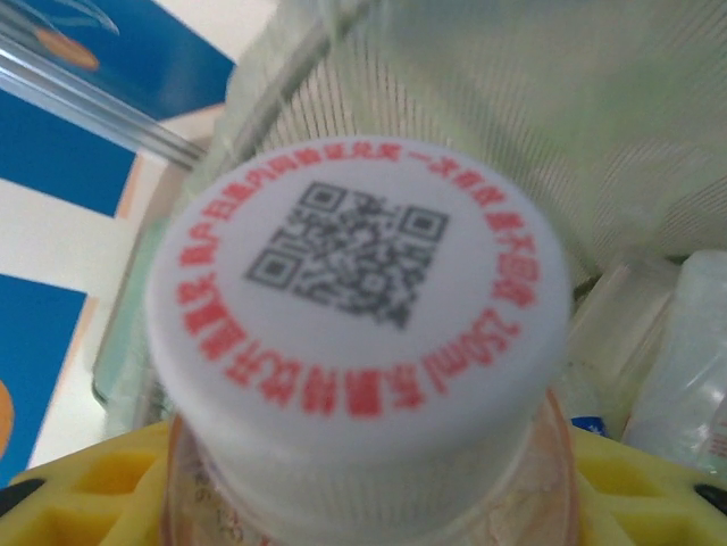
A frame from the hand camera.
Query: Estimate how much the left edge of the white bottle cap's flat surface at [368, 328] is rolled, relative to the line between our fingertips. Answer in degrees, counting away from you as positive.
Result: -1
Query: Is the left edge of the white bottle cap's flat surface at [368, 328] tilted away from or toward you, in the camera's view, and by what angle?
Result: 2 deg toward
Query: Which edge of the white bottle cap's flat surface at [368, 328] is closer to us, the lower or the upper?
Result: lower
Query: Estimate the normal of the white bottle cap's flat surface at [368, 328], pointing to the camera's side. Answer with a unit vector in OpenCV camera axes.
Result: (0.03, -0.57, -0.82)
